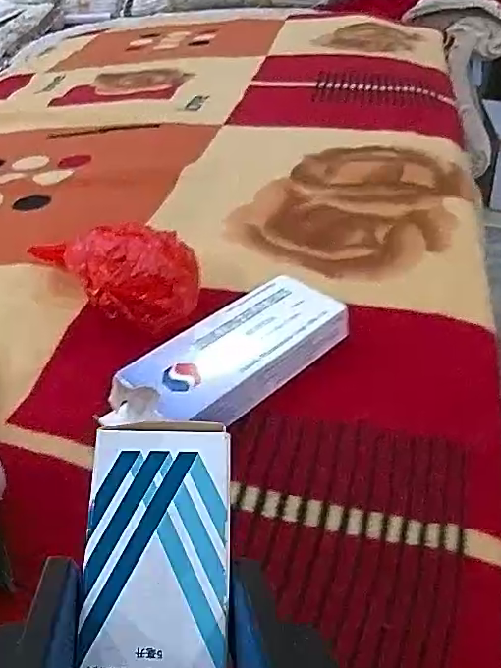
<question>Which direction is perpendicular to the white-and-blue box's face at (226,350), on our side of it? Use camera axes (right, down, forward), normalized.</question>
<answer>[-0.04, -0.75, -0.66]</answer>
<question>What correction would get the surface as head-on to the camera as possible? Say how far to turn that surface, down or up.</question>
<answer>turn it down by 47°</answer>
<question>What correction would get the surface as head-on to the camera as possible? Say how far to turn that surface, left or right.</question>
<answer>turn it right by 6°</answer>
